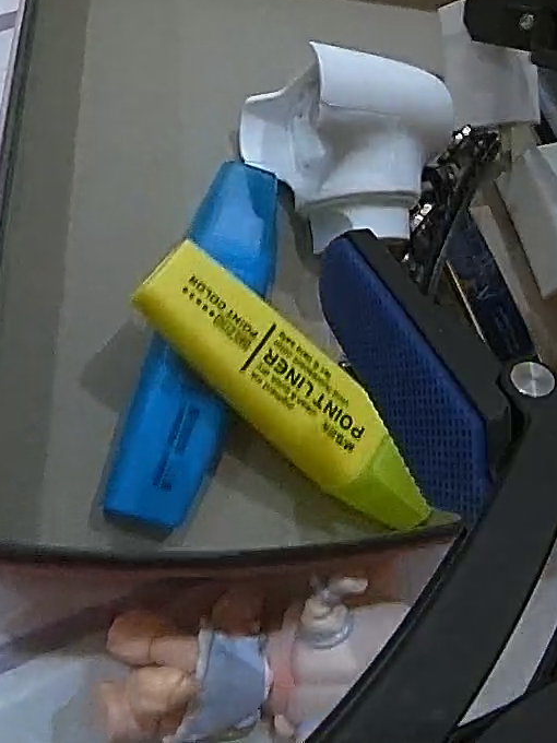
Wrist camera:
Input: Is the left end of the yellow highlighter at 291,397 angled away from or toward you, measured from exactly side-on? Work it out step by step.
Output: Ends: left 157,267; right 425,521
Axis, right to left (right, down, forward): x=-0.69, y=-0.68, z=-0.24
Result: toward me
